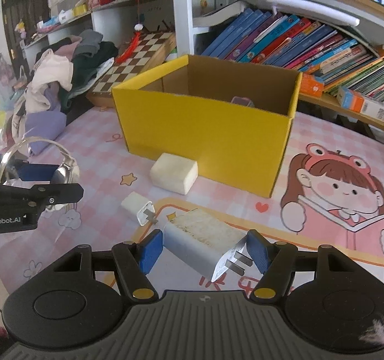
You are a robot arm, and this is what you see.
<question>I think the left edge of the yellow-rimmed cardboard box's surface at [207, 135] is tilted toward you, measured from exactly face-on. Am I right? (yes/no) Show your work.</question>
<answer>Normal (right, down, forward): x=-0.47, y=0.66, z=-0.58
Result: no</answer>
